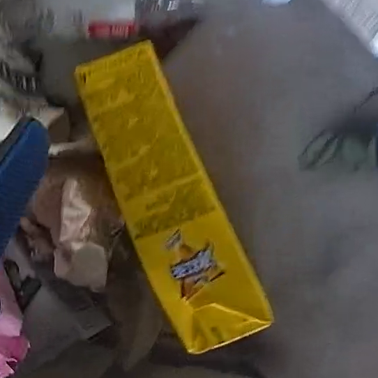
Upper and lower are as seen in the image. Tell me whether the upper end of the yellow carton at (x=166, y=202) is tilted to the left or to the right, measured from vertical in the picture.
left

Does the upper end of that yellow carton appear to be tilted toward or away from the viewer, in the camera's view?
away

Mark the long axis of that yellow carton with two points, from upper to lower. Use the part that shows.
(x=105, y=55) and (x=237, y=340)

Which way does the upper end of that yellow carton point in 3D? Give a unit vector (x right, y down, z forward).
[-0.41, -0.90, 0.14]

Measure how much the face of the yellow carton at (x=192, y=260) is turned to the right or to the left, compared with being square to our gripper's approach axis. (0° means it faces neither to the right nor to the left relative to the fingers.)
9 degrees left

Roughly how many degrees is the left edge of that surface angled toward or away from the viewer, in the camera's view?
9 degrees away

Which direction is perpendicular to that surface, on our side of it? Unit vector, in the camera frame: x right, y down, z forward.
[-0.17, -0.04, -0.98]

